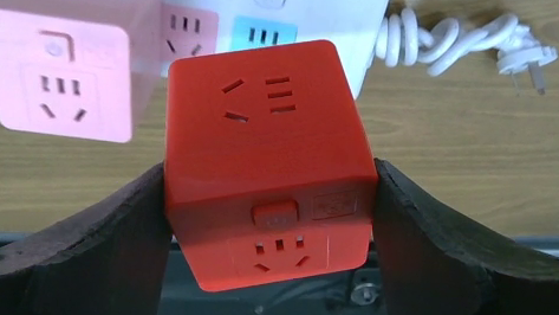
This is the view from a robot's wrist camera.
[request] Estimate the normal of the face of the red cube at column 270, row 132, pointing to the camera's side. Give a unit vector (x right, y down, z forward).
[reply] (-0.07, -0.59, -0.81)
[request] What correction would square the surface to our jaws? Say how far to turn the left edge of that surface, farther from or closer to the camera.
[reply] turn it closer to the camera by 2 degrees
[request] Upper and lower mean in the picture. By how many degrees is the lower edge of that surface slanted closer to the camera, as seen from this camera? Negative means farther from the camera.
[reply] 39
